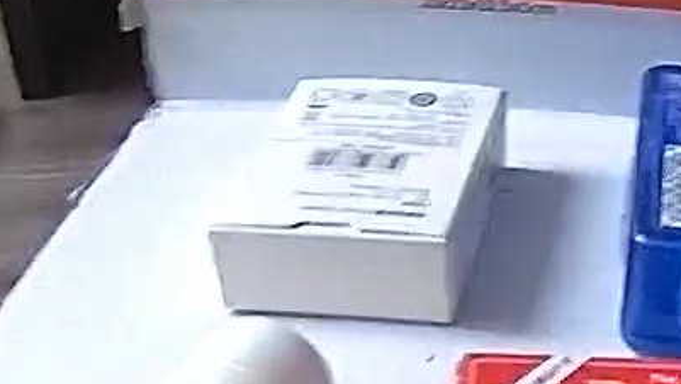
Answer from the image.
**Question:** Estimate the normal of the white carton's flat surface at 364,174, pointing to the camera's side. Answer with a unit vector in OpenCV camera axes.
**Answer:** [-0.09, -0.84, -0.53]

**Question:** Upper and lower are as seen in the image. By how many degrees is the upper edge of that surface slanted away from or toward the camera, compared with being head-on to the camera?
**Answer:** away by 59 degrees

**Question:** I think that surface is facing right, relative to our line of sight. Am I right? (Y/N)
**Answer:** N

